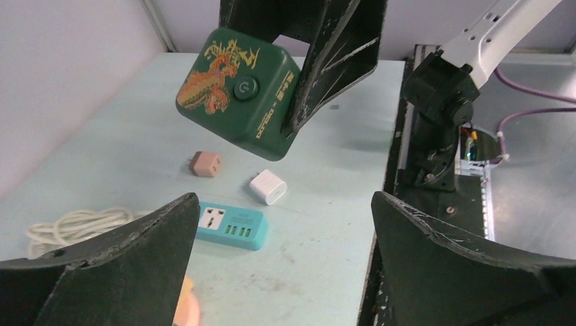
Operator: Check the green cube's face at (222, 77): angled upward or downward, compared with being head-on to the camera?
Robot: up
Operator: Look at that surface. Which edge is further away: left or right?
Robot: left
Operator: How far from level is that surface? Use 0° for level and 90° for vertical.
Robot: 30°
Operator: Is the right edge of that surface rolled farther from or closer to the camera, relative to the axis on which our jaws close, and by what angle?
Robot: closer by 19°
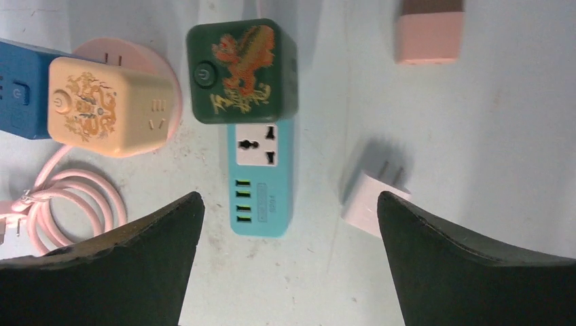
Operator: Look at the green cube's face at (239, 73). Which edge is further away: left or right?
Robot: left
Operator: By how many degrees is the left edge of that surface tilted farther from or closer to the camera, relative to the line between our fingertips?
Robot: farther by 11°
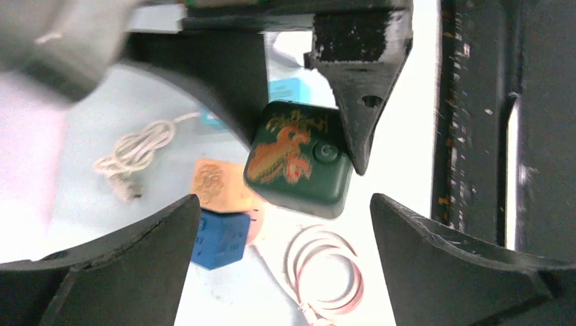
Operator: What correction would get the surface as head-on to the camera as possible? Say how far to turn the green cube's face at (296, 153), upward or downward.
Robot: turn it down by 21°
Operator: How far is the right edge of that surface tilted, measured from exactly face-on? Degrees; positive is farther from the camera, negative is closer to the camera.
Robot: -10
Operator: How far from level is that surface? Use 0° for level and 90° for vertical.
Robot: 17°
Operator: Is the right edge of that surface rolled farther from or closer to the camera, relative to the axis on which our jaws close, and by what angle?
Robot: closer by 11°
